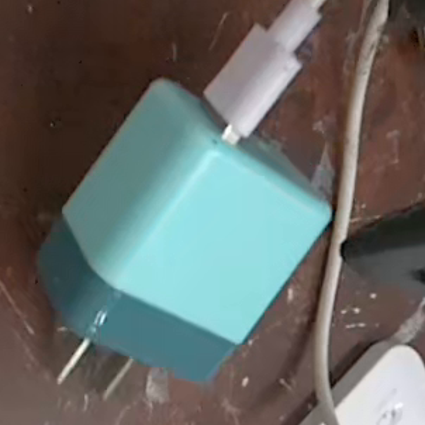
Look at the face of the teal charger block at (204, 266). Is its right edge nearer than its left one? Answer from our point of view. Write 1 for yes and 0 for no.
0
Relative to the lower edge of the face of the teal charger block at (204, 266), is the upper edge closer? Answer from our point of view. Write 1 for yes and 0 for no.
1
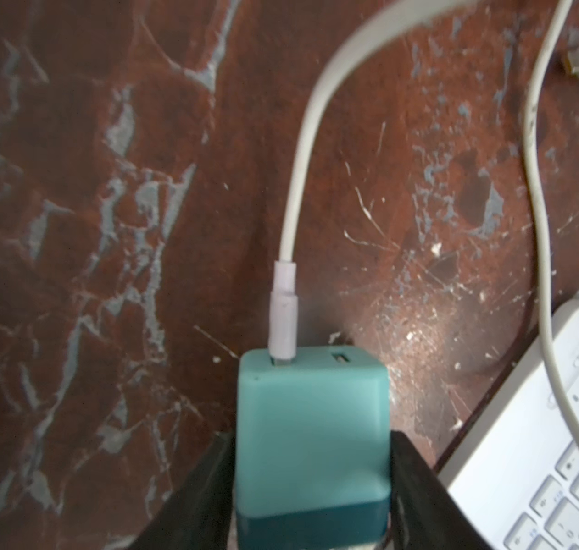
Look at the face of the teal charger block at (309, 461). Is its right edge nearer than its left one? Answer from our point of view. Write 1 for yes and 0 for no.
0
